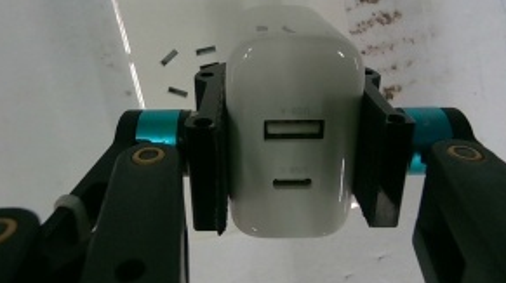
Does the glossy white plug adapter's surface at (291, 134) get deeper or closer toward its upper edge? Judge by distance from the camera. closer
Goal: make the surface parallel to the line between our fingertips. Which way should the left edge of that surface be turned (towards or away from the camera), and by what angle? 0°
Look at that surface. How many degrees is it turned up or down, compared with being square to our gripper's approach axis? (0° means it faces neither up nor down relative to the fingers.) up by 2°
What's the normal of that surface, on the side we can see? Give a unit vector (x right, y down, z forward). [0.02, 0.39, -0.92]
